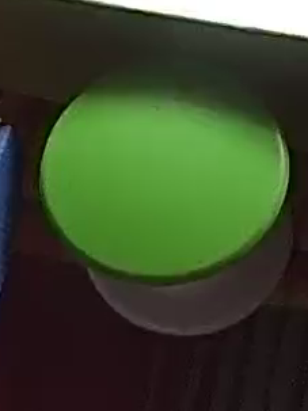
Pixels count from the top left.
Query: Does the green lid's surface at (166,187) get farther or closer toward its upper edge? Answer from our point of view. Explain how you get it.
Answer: Normal (right, down, forward): [-0.15, -0.38, -0.91]
Result: Farther.
